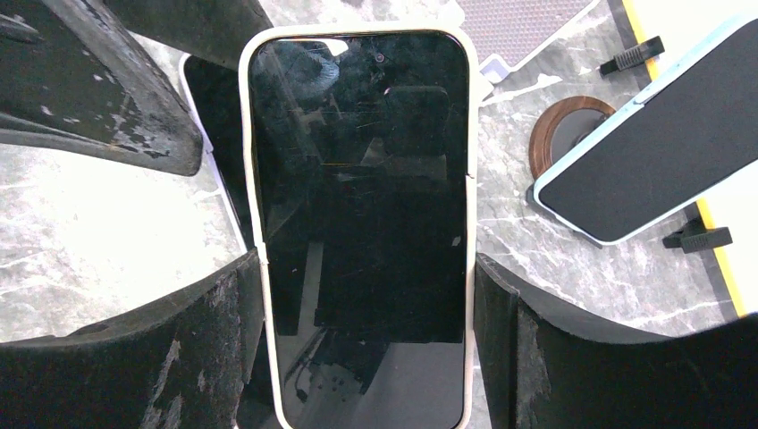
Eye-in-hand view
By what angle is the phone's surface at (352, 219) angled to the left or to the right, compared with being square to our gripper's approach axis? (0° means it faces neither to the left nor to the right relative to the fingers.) To the left by 3°.
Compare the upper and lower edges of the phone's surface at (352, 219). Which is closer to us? The upper edge.
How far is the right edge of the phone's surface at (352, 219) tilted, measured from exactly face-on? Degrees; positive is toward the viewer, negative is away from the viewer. 7
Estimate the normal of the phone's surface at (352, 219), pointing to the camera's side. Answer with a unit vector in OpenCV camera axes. x=-0.06, y=0.19, z=-0.98
